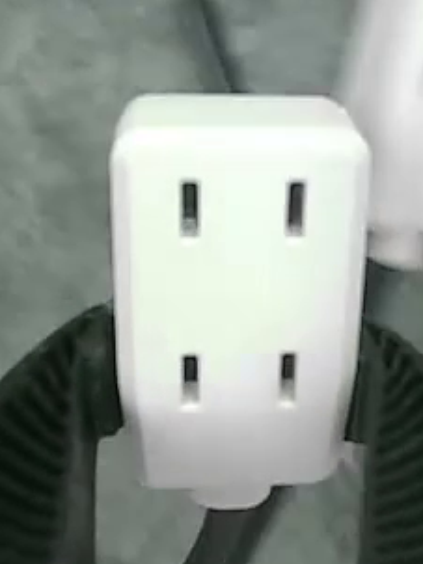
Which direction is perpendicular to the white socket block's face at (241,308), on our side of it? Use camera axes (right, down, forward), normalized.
(0.01, 0.49, -0.87)
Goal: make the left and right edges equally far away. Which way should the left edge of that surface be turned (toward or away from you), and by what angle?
turn it away from me by 3 degrees
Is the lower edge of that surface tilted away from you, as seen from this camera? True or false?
true
